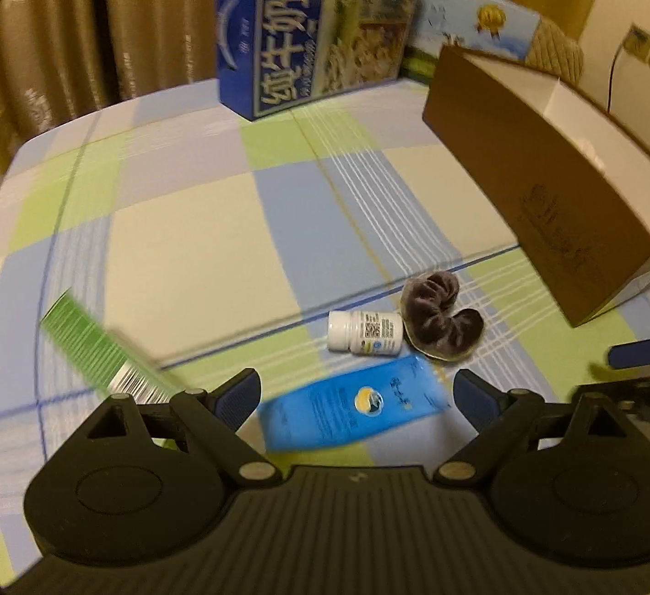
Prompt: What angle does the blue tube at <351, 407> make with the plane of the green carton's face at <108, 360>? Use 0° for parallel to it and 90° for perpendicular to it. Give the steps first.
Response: Ends: right <440, 375>; left <261, 433>
Axis, left to right (right, down, forward): [0.90, -0.14, 0.41]
Other normal: [0.11, -0.52, -0.85]
Result: 11 deg

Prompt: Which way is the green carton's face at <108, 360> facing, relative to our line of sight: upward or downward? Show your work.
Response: Normal (right, down, forward): [0.11, -0.52, -0.85]
Result: Upward

